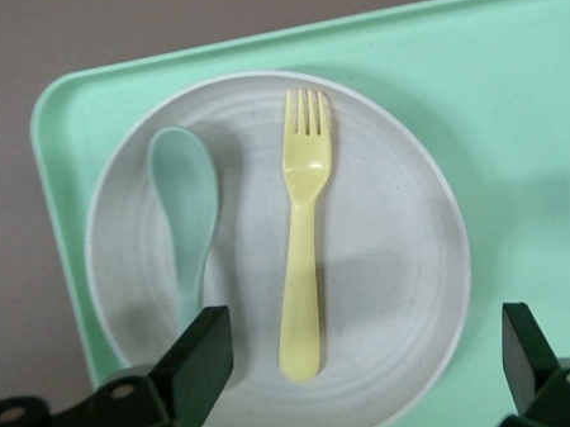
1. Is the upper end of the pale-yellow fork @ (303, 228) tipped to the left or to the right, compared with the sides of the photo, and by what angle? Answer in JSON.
{"direction": "right", "degrees": 3}
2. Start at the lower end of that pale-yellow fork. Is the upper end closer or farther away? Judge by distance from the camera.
Closer
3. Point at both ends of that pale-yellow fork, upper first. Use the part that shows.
(311, 89) and (295, 382)
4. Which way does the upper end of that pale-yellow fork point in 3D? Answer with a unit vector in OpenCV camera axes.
(0.03, -0.96, -0.28)
